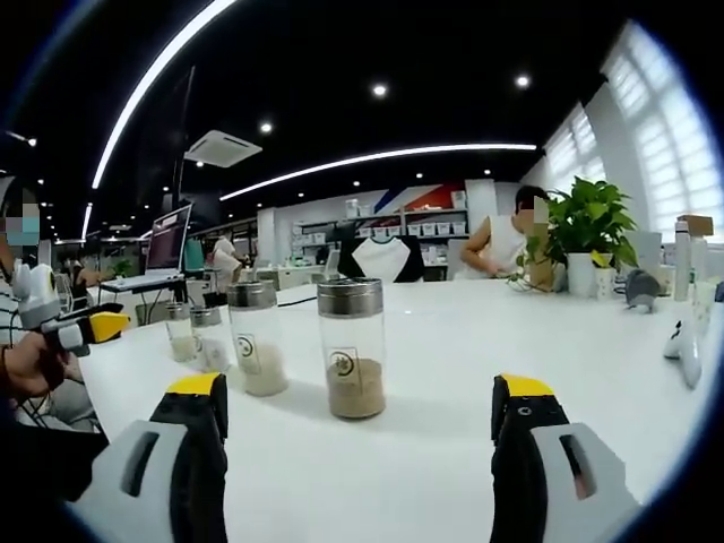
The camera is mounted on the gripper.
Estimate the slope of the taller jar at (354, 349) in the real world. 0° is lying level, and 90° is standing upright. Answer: 88°
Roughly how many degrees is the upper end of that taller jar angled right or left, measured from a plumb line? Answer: 1° right
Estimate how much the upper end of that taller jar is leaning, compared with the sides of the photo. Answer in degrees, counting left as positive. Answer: 3
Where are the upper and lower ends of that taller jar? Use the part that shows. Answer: (351, 279) and (358, 418)
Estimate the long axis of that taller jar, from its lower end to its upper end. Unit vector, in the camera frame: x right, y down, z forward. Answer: x=-0.04, y=-1.00, z=-0.03
